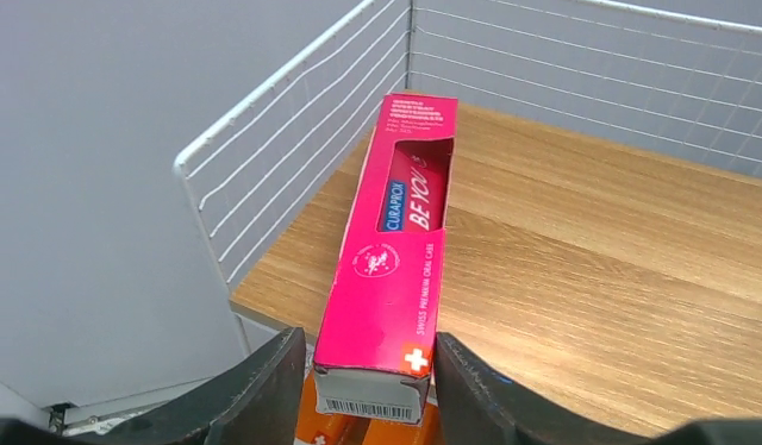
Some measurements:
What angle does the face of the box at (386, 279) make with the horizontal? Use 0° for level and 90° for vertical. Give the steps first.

Normal (right, down, forward): (-0.03, -0.75, -0.66)
Up: (0.03, -0.72, -0.69)
Result: 4 degrees

